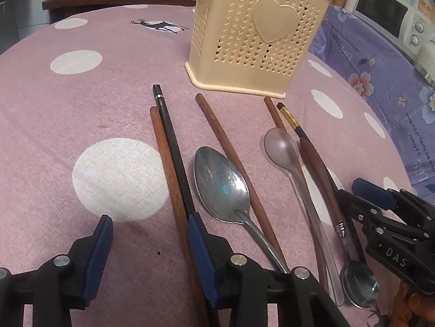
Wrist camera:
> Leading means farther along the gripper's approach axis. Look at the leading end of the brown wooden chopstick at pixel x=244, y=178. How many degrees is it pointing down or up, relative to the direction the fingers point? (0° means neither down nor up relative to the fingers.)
Up by 40°
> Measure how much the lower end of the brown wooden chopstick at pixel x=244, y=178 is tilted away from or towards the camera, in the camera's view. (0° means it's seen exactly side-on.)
Towards by 24°
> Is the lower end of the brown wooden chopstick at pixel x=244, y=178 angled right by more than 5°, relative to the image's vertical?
Yes
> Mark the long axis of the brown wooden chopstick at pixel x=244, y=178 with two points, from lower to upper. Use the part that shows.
x=282, y=265 and x=196, y=94
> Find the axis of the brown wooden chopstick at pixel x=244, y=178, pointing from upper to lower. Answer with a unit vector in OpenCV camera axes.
[0.40, 0.80, -0.45]
